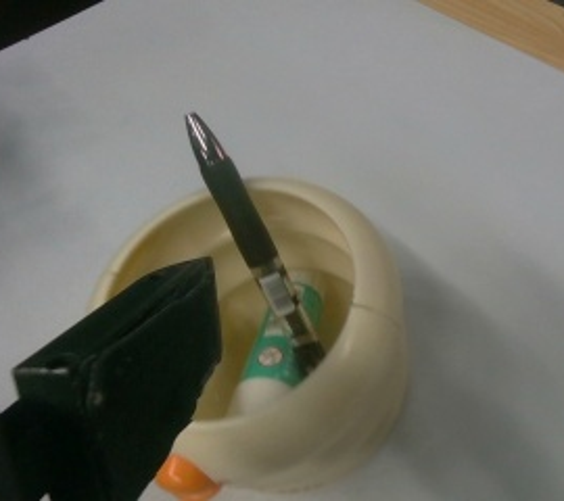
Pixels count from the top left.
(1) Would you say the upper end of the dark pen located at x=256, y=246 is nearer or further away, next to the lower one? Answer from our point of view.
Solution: nearer
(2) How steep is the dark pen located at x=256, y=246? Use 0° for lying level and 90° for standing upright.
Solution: 51 degrees
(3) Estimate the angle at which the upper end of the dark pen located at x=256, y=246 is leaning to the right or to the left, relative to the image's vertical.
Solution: left by 27 degrees
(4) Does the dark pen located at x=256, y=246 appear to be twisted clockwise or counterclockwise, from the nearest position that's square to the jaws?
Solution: CCW
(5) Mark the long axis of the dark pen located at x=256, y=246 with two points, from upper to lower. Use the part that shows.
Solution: x=189, y=113 and x=318, y=368
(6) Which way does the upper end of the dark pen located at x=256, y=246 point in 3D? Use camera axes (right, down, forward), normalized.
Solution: (-0.41, -0.87, -0.27)
